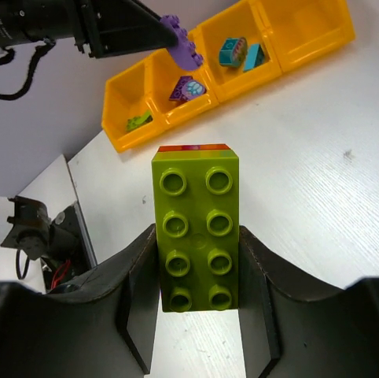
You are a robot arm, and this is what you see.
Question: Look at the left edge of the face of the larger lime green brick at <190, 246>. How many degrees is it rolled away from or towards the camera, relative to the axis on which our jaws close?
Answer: 0°.

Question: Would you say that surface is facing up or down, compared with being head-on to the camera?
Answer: Down.

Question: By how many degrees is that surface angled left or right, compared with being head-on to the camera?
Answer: 2° left.

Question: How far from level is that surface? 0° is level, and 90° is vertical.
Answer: 50°.

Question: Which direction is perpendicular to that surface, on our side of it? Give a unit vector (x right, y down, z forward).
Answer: (-0.04, 0.25, -0.97)

